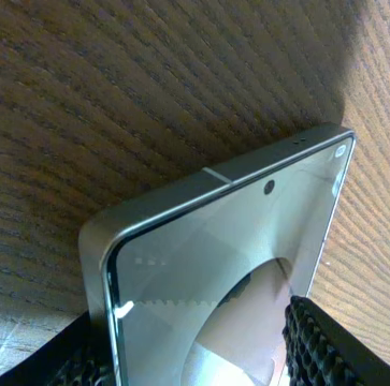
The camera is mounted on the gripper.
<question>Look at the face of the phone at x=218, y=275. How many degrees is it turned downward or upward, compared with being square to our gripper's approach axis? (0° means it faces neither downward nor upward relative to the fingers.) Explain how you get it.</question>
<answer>Normal (right, down, forward): (0.61, 0.42, -0.67)
Fingers: (0.03, -0.44, 0.90)
Result: 6 degrees down</answer>
